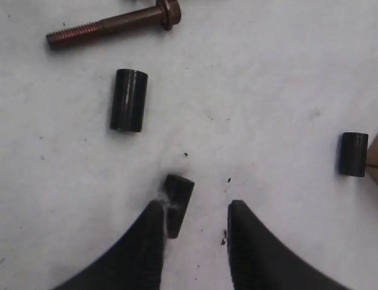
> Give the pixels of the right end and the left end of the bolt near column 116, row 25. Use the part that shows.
column 180, row 10 and column 47, row 41
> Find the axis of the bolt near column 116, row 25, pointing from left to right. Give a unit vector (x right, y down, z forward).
x=0.89, y=-0.36, z=0.29
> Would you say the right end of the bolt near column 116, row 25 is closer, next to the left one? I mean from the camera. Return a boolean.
false
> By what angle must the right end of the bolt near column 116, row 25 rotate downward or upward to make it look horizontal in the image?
turn it down by 13 deg
